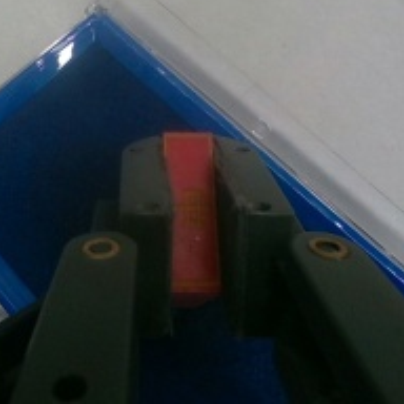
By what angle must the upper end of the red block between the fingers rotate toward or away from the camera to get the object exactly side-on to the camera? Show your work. Ends: upper column 188, row 131; lower column 200, row 303
Axis, lower to upper (right, down, forward): (-0.07, -0.92, 0.40)
Result: turn it toward the camera by 22 deg
